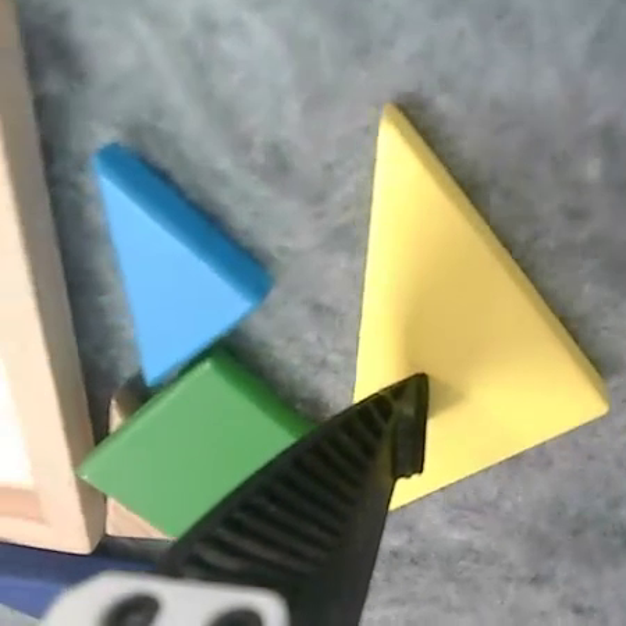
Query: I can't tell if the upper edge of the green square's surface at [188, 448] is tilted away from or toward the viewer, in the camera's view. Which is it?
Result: Toward
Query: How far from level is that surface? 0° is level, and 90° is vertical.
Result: 4 degrees
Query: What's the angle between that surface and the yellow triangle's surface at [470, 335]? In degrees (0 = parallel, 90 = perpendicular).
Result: 6 degrees
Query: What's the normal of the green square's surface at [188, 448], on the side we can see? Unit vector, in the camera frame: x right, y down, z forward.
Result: [-0.21, 0.52, -0.83]
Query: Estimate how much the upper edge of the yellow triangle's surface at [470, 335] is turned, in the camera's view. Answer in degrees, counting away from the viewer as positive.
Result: -38
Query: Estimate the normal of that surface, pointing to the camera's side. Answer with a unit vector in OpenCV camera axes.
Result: [-0.26, 0.59, -0.77]
